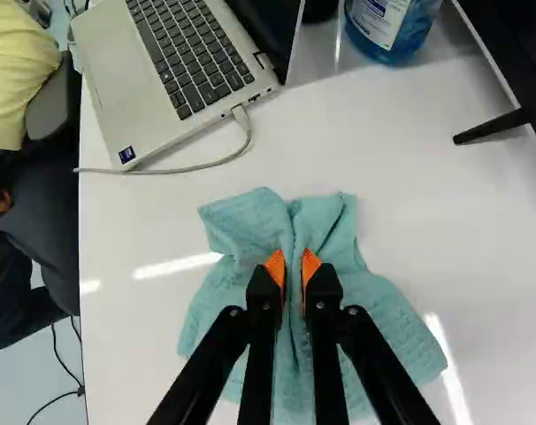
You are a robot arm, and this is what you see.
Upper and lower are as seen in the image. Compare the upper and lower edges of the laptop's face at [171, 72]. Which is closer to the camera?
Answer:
lower
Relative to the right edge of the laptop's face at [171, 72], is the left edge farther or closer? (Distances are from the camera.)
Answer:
farther
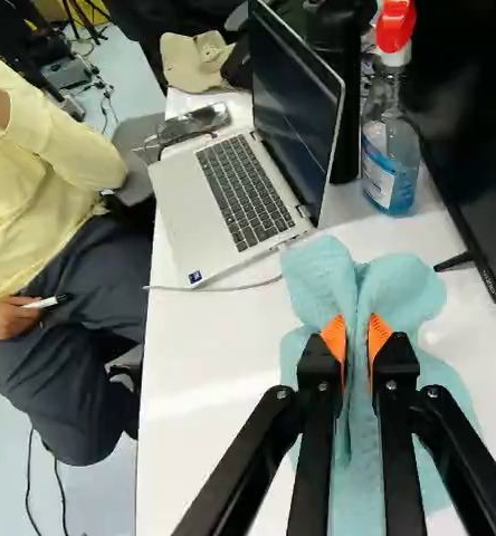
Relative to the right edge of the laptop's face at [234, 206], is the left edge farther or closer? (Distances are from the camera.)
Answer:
farther
